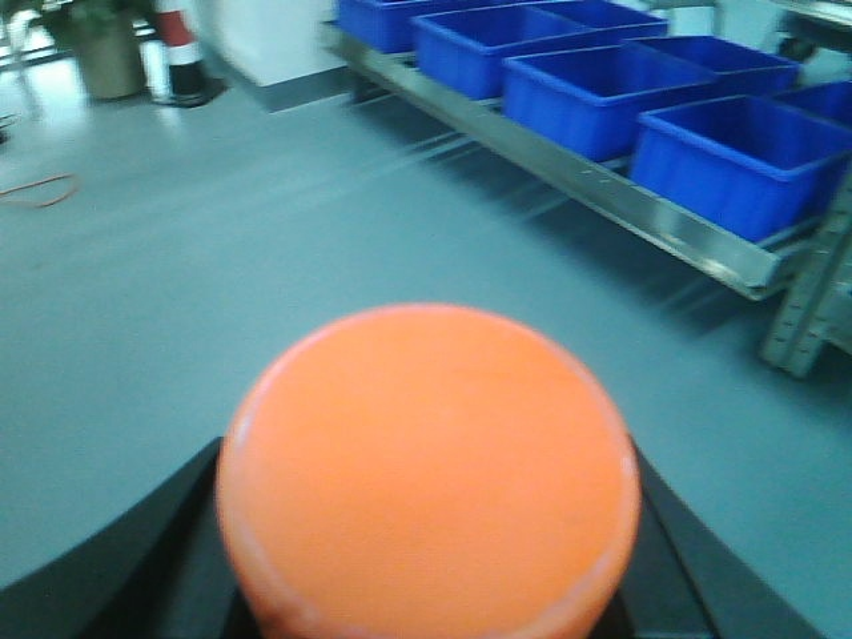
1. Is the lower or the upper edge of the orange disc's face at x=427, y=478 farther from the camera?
The upper edge
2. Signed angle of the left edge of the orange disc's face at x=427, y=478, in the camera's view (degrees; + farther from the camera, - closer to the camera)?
-1
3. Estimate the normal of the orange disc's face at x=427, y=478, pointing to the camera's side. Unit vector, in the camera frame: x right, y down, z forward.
x=0.01, y=-0.69, z=-0.72
